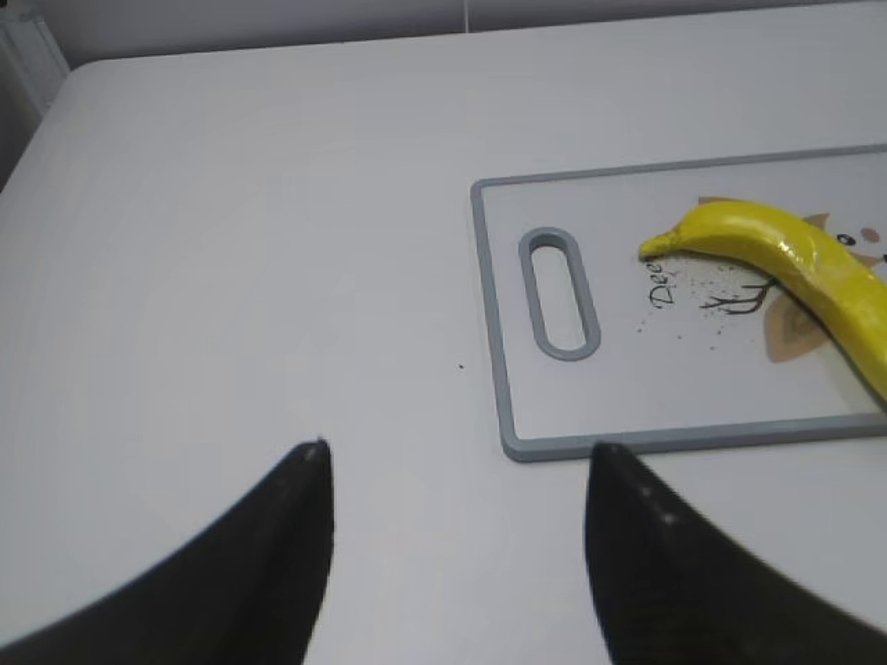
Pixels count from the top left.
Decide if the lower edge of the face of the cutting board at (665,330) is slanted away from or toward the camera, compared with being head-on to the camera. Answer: Toward
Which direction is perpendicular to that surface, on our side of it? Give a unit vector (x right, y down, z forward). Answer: [-0.08, -0.61, -0.79]
